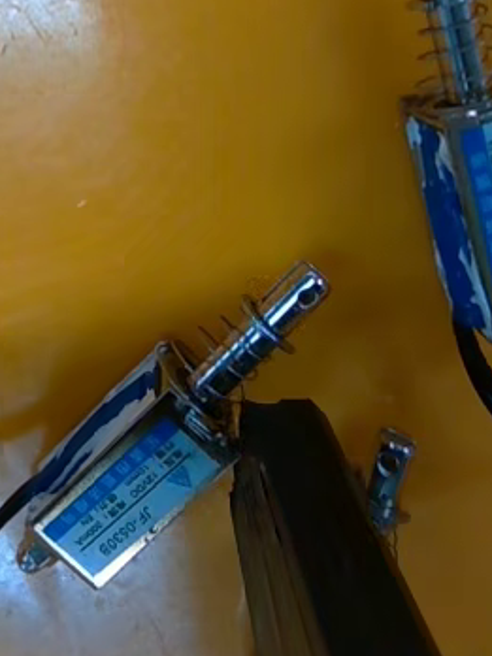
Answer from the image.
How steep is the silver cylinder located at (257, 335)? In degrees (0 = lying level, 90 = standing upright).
5 deg.
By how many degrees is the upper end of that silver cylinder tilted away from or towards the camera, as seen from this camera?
Towards by 9 deg.
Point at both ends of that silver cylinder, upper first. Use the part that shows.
(319, 272) and (195, 399)
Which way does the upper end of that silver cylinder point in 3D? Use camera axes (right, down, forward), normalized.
[0.70, -0.70, -0.16]
